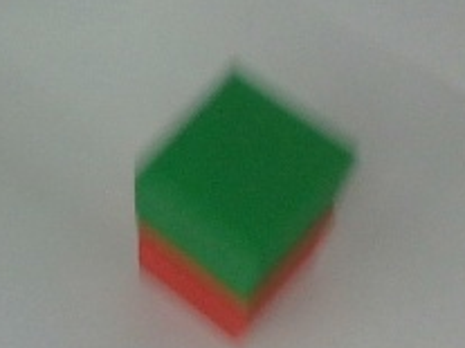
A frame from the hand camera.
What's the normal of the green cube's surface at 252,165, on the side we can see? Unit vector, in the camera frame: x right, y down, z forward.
[0.04, -0.29, -0.96]
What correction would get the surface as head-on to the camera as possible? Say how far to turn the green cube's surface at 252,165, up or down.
turn it down by 17 degrees
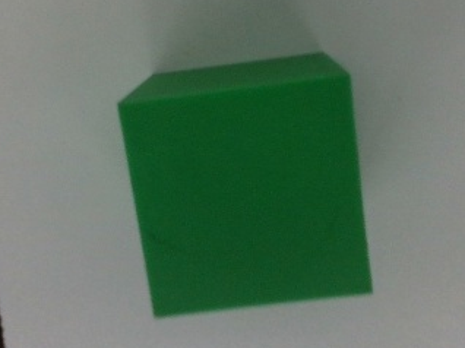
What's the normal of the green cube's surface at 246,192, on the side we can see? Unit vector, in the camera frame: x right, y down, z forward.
[-0.02, 0.25, -0.97]
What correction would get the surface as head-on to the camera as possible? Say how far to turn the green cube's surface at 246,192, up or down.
turn it up by 16 degrees
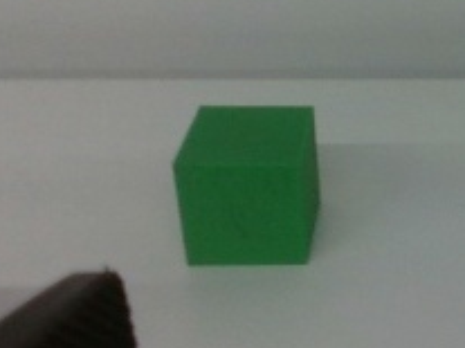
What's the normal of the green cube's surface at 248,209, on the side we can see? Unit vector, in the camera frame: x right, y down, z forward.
[-0.17, 0.56, -0.81]
